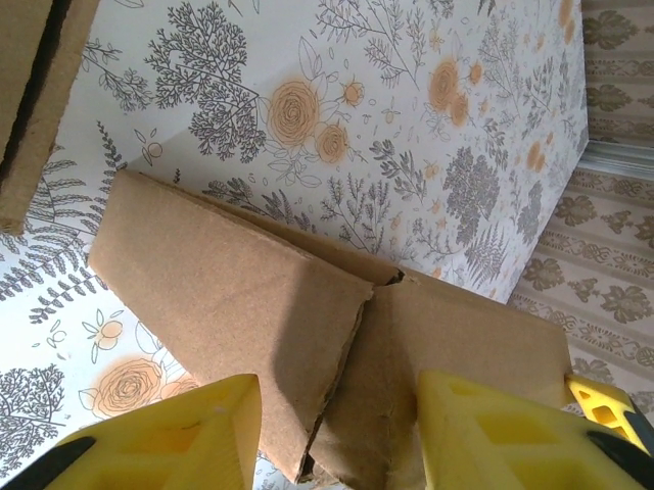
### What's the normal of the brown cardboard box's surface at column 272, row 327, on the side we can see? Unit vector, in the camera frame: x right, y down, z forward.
[-0.63, -0.11, -0.77]

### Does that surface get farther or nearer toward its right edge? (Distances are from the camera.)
nearer

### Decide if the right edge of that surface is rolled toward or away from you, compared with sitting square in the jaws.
toward

